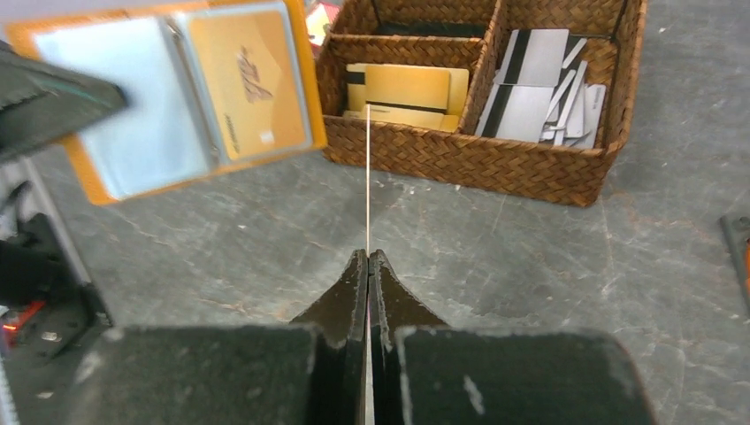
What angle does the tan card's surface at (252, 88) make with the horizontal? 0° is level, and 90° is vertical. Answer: 64 degrees
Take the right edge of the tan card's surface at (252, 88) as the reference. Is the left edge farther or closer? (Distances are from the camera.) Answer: Closer
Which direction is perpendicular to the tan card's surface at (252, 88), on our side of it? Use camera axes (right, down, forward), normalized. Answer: [0.48, 0.36, -0.80]
